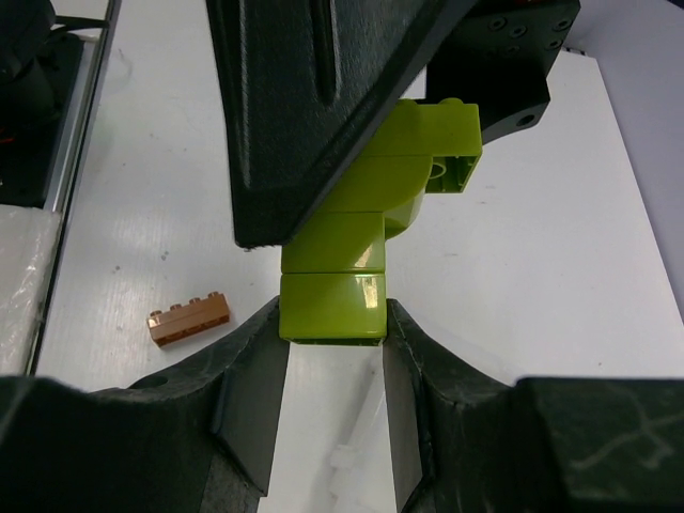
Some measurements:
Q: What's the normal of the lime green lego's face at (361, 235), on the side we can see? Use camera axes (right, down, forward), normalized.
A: (-0.01, -0.21, -0.98)
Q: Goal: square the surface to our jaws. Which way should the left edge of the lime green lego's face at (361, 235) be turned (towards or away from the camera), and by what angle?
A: turn it 1° away from the camera
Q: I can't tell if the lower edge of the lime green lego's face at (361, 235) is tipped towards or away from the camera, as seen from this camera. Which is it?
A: towards
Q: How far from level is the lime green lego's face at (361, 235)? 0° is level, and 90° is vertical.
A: 17°
